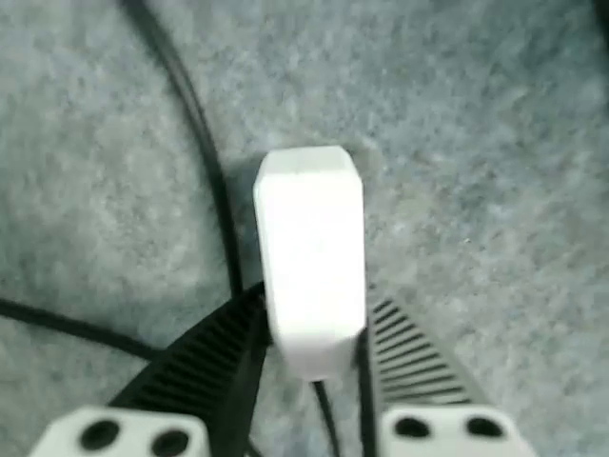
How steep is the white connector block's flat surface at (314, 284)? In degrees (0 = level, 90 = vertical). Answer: 0°.
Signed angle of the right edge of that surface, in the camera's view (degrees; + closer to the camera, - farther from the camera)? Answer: 1
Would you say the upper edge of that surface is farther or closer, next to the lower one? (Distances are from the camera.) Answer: Closer.
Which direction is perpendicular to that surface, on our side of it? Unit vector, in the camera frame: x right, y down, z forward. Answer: [-0.03, 0.42, -0.91]
